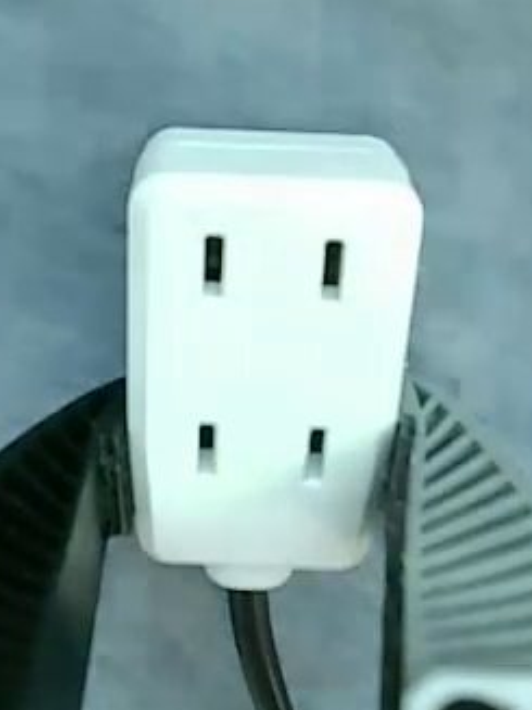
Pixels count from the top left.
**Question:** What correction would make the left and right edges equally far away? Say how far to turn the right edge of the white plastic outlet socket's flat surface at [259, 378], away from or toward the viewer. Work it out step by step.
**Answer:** Normal (right, down, forward): (0.05, 0.49, -0.87)
Result: turn it toward the viewer by 3 deg

